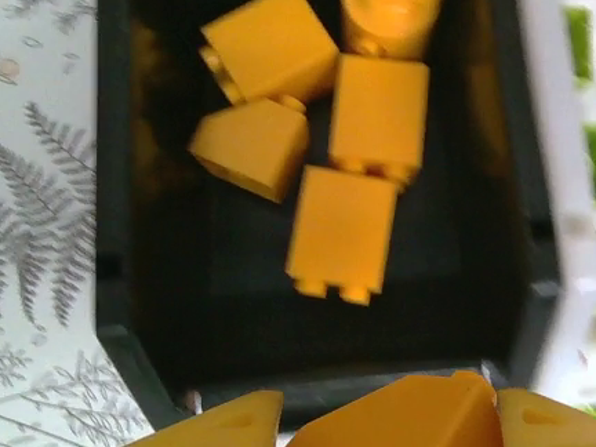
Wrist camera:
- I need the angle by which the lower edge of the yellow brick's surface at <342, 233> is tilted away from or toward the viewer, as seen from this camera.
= toward the viewer by 7°
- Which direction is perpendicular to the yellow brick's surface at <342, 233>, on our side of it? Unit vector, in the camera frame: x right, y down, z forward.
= (-0.11, -0.14, -0.98)
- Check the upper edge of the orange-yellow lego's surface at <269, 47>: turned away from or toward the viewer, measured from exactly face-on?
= away from the viewer
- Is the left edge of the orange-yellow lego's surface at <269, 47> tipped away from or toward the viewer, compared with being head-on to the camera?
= away from the viewer
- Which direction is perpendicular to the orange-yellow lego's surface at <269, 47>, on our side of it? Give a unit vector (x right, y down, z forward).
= (-0.09, -0.15, -0.99)
